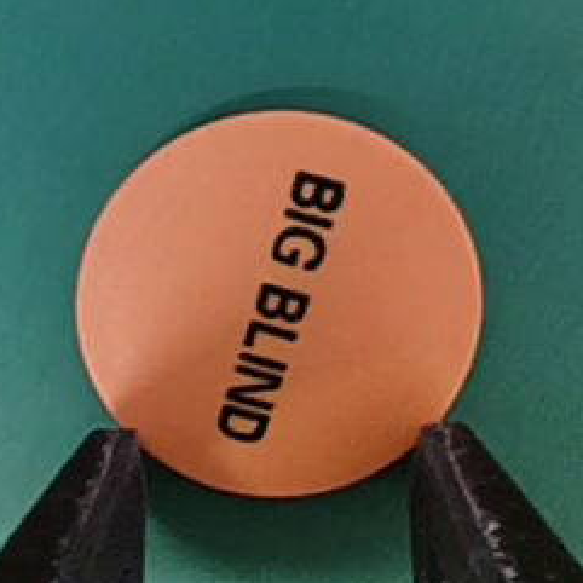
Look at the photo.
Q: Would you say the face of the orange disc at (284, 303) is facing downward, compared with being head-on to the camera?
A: yes
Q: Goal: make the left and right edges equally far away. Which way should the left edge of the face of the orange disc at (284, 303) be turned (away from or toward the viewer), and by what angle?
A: turn it away from the viewer by 1°
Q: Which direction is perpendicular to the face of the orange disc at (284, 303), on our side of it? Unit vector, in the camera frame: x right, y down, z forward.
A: (0.03, 0.22, -0.98)
